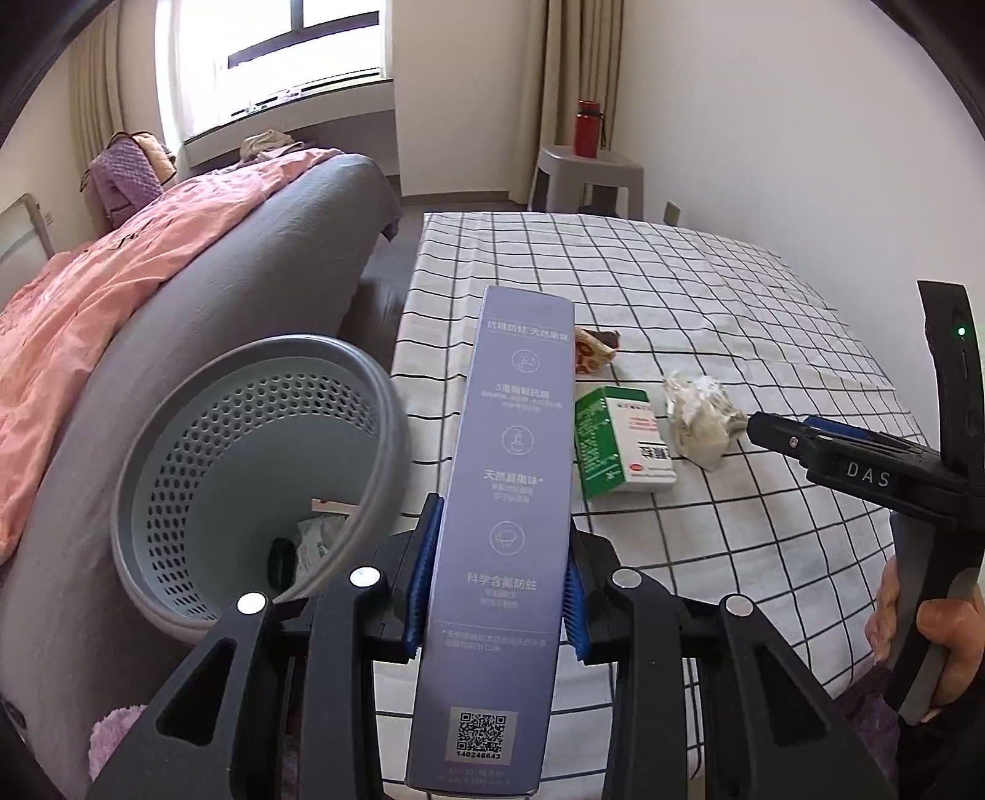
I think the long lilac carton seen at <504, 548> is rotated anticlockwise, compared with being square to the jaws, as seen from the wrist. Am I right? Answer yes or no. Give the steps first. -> Ends: upper <537, 290>; lower <463, 797>
Axis, lower to upper (right, down, forward): [0.15, -0.84, 0.52]
Fingers: [-0.01, -0.21, 0.98]
Result: No
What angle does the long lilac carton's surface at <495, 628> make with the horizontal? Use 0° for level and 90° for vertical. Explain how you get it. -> Normal (right, down, forward): [0.09, -0.55, -0.83]
Up: [0.02, -0.68, -0.73]
Result: 10 deg
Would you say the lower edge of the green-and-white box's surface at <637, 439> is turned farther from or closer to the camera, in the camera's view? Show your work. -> Normal (right, down, forward): [0.14, -0.67, -0.73]
Result: Closer
